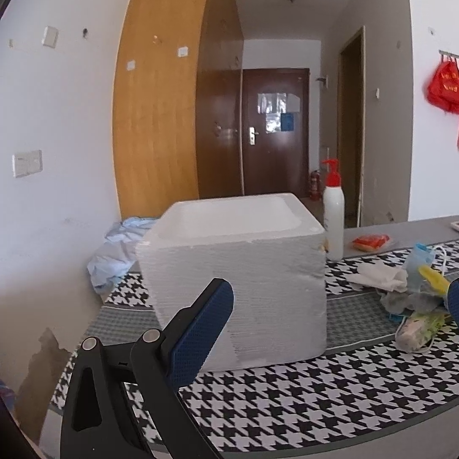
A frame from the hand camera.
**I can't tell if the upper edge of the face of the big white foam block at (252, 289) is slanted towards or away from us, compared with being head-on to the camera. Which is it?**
Towards us

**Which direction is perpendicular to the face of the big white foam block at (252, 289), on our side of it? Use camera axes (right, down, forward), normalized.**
x=-0.04, y=0.34, z=-0.94

